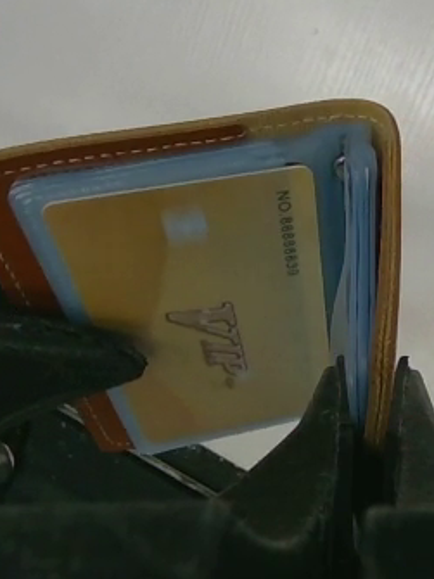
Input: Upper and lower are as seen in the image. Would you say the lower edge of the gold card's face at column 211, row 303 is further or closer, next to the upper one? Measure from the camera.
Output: further
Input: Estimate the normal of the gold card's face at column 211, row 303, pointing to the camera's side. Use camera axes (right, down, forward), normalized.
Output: (0.04, 0.68, -0.73)
